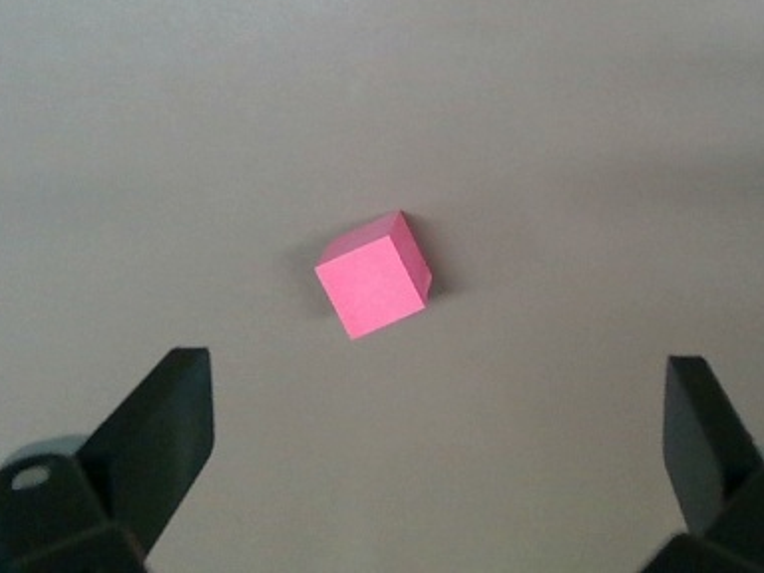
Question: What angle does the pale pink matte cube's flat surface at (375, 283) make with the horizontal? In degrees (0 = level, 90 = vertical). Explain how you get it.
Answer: Normal (right, down, forward): (-0.16, 0.36, -0.92)
Up: (-0.15, 0.37, -0.92)
Result: 1°

